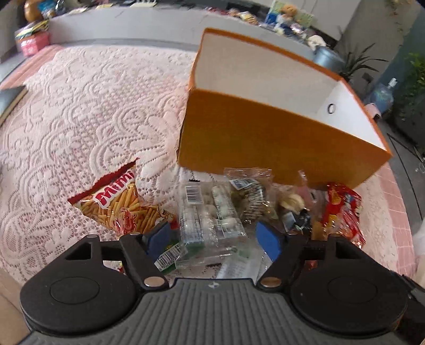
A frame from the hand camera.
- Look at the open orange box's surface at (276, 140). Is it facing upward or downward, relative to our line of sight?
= Down.
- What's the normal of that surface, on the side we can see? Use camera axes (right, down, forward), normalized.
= (-0.03, 0.83, -0.56)
